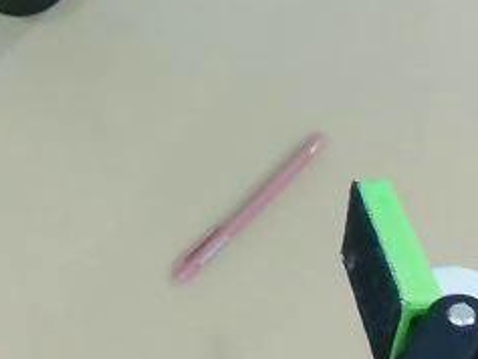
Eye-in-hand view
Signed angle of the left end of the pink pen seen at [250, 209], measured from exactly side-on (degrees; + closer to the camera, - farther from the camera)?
8

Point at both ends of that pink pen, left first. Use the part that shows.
[174, 279] and [323, 138]

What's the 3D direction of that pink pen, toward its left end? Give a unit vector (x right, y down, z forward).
x=-0.72, y=0.68, z=-0.15

